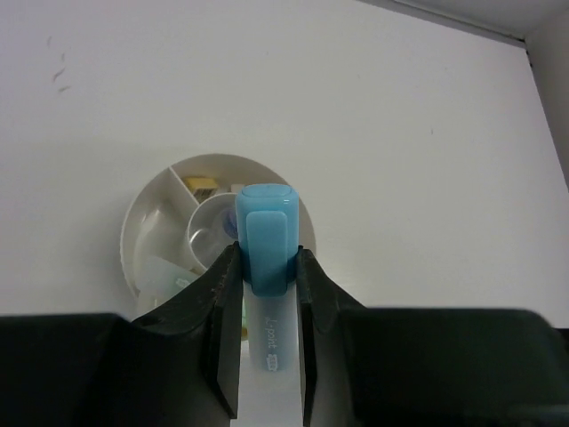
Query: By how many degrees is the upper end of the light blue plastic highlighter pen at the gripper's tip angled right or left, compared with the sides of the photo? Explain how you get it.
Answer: Ends: upper [267, 184]; lower [275, 373]
Result: Left by 2 degrees.
